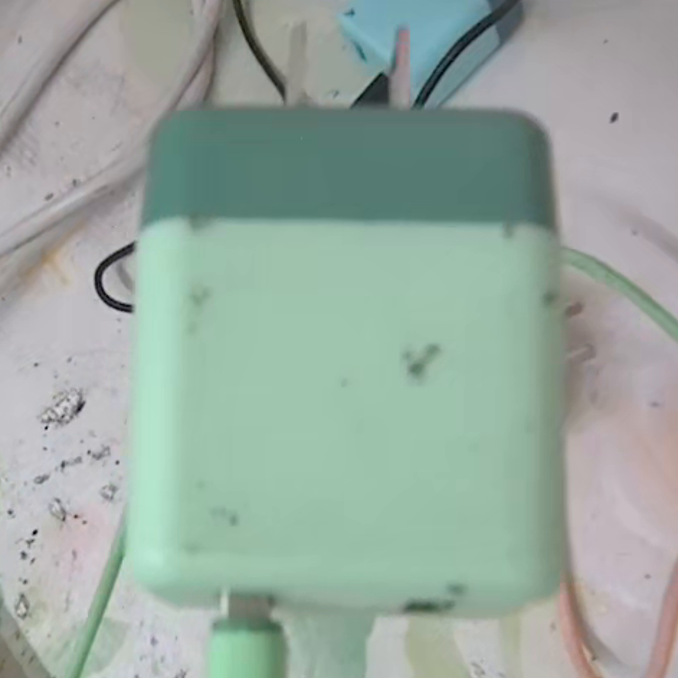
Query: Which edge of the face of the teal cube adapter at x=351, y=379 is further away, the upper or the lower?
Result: Upper.
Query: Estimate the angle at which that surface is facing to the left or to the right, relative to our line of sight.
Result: Right by 5°.
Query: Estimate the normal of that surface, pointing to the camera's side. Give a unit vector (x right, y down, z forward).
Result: [0.08, -0.30, -0.95]
